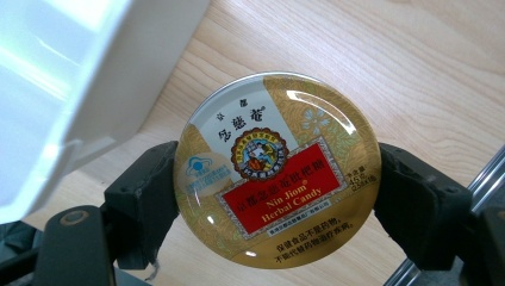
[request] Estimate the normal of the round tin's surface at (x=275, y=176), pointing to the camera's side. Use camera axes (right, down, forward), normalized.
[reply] [0.01, 0.21, -0.98]
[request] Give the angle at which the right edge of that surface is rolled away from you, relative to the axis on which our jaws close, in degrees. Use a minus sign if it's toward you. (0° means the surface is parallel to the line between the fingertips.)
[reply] 0
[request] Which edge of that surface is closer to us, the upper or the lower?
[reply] Upper.
